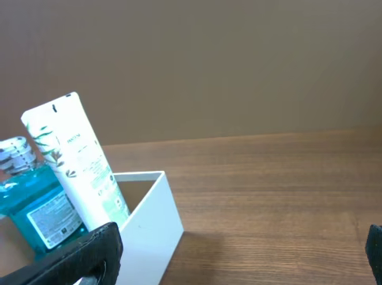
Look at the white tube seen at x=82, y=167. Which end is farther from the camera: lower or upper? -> the lower end
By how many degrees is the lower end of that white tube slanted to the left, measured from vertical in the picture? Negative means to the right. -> -28
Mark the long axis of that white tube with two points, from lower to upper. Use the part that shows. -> x=115, y=229 and x=46, y=100
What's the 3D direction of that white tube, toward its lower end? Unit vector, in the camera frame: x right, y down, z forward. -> x=0.31, y=0.91, z=0.28
